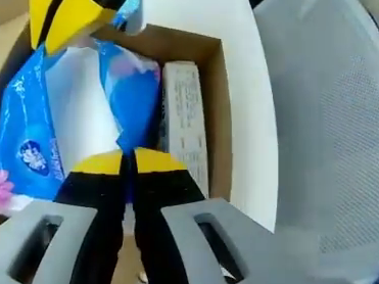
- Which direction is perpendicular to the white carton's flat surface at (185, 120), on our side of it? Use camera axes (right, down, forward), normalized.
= x=0.28, y=-0.21, z=-0.94
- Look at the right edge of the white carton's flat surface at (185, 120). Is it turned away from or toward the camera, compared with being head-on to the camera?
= away
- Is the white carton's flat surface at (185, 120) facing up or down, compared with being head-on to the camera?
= up
